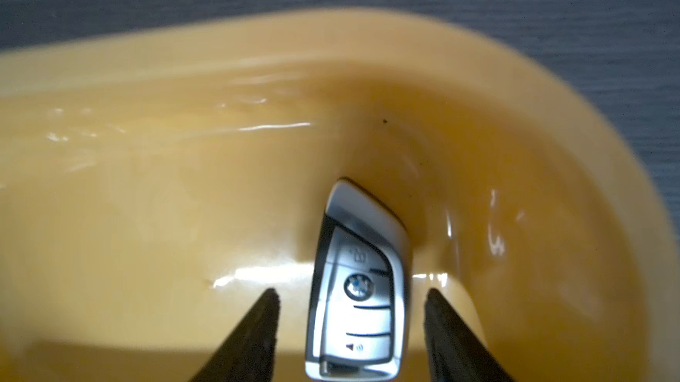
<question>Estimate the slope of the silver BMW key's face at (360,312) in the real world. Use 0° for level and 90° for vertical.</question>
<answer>5°</answer>
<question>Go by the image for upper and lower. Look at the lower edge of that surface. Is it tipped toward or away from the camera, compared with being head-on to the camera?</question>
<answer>away from the camera</answer>
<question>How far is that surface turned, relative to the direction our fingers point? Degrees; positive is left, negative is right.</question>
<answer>3</answer>
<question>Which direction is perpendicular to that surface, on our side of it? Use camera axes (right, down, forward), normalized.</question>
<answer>(-0.13, 0.25, -0.96)</answer>
